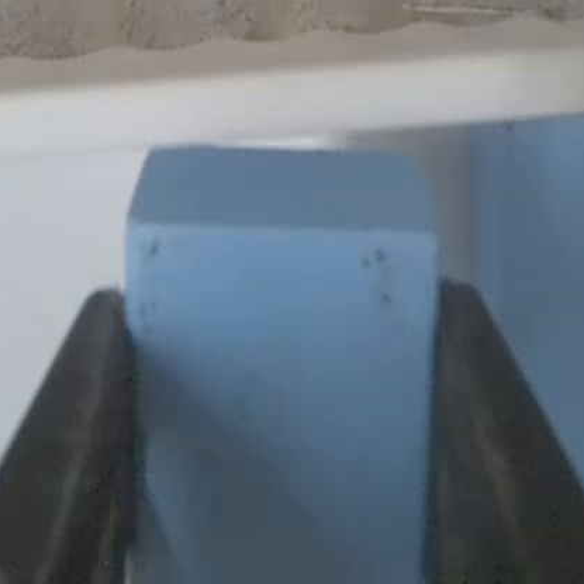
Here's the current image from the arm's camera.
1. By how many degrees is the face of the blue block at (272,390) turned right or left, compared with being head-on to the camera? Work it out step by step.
Normal (right, down, forward): [0.00, 0.44, -0.90]
Result: left by 1 deg
